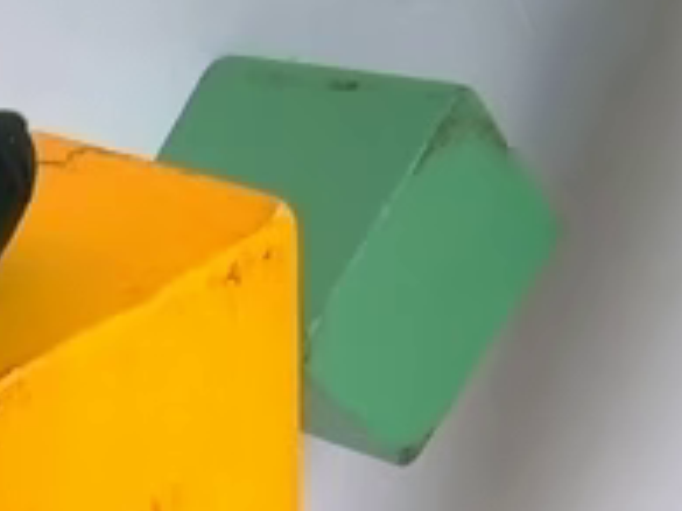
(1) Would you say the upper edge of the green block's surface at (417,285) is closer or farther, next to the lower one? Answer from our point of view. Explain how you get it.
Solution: Normal (right, down, forward): (0.75, 0.27, -0.61)
Result: closer
